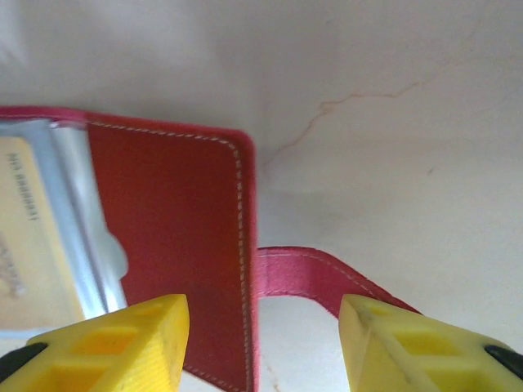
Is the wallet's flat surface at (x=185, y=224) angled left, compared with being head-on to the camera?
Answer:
yes
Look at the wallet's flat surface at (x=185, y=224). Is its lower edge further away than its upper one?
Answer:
yes
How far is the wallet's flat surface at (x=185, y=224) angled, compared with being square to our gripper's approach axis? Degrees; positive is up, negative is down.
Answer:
5
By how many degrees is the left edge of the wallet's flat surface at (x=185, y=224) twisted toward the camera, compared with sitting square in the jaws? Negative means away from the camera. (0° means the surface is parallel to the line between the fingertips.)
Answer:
-9
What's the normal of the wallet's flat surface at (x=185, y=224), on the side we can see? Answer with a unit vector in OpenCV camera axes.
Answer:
x=-0.15, y=0.36, z=-0.92
